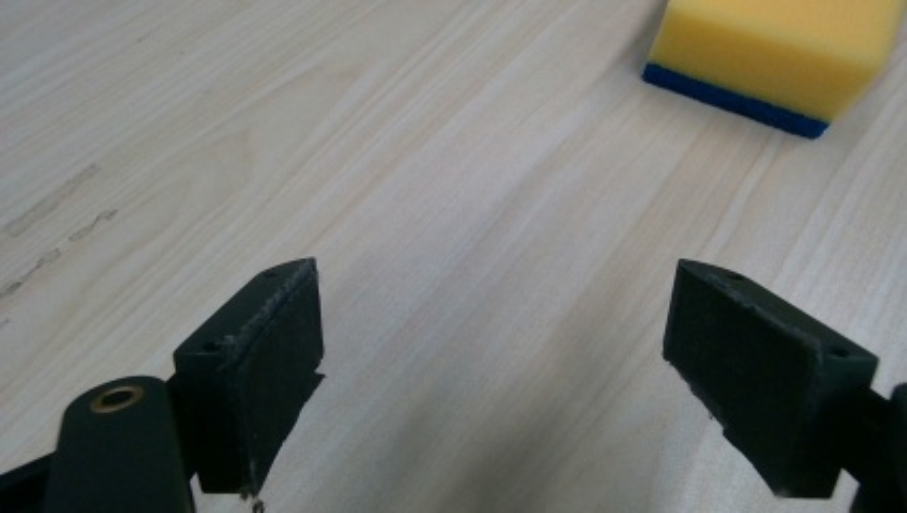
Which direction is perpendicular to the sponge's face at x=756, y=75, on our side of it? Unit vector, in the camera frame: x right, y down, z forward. (-0.53, 0.77, -0.35)
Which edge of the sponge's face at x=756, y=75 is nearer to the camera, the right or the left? the right edge
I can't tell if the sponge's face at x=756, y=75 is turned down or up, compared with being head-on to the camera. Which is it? down
